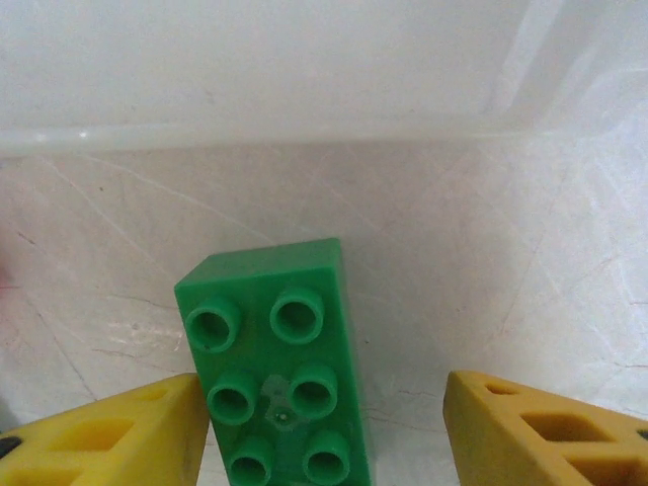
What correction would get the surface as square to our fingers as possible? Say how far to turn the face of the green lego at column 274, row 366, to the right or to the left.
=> turn it right by 3 degrees
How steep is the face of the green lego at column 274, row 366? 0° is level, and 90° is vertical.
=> 2 degrees
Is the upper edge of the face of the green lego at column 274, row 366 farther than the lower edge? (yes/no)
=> no
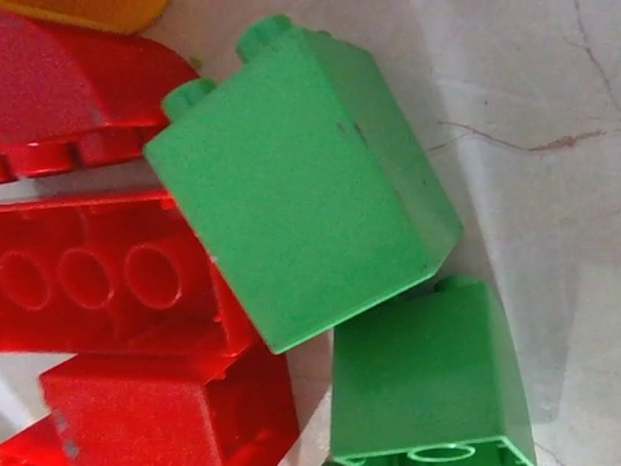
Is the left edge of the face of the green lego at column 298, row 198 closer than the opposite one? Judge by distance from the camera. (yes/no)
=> no
